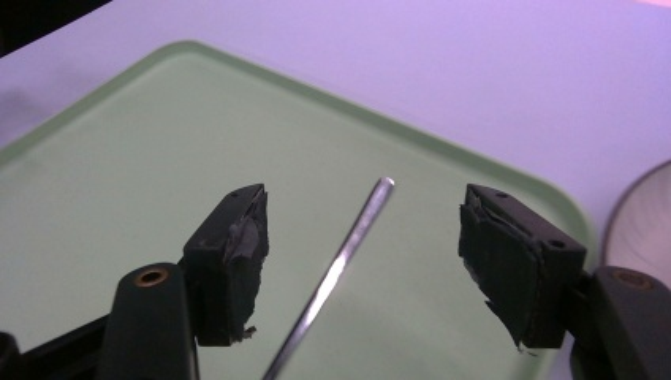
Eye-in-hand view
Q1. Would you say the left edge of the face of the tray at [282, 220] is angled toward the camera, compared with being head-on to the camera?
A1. nope

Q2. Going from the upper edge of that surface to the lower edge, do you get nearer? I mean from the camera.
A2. yep

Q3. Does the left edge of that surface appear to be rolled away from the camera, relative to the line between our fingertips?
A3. yep

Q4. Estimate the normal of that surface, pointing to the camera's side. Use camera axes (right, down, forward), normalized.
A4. (-0.14, -0.57, -0.81)

